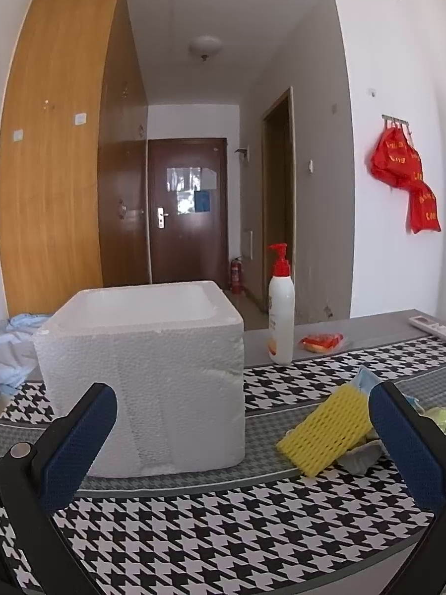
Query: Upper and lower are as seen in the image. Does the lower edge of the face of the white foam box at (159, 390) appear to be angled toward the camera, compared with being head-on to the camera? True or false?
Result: False.
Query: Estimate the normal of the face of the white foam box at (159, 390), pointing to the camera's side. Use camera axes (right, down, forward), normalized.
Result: [0.19, 0.25, -0.95]
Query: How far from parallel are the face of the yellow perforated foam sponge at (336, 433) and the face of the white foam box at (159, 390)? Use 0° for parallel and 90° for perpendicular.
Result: 88 degrees.
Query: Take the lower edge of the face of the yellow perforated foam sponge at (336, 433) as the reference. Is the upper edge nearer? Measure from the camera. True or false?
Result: False.
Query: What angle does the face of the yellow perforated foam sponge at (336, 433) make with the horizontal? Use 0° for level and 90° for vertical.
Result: 21 degrees.
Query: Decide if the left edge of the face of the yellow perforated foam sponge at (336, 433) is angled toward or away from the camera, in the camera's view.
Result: Away from the camera.
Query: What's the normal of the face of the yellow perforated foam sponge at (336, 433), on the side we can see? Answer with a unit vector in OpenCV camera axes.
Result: [-0.38, -0.86, -0.34]
